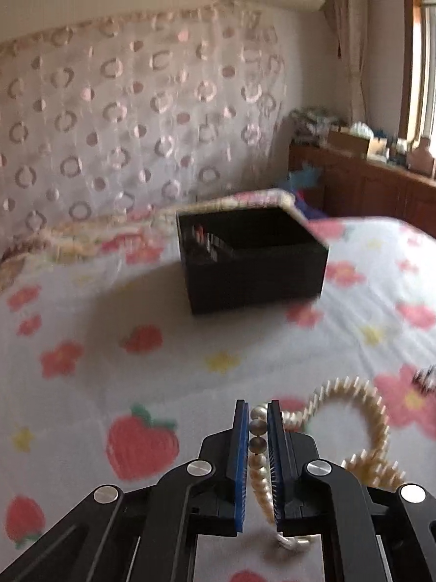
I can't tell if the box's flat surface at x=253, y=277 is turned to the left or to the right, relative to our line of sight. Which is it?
Right
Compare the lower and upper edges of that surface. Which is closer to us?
Upper
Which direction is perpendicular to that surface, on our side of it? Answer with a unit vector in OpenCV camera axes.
[0.20, 0.55, -0.81]
